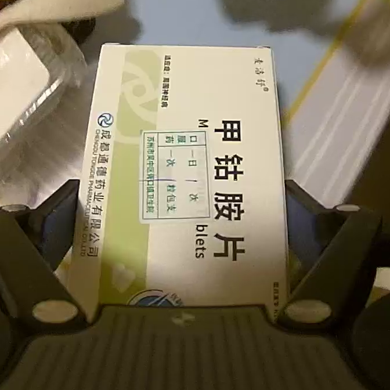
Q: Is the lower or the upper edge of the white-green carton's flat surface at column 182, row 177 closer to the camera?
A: lower
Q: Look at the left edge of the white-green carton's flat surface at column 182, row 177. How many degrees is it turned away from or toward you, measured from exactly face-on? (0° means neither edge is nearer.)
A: 0 degrees
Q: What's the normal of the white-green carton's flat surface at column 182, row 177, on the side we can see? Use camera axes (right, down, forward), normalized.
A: [0.03, -0.28, -0.96]
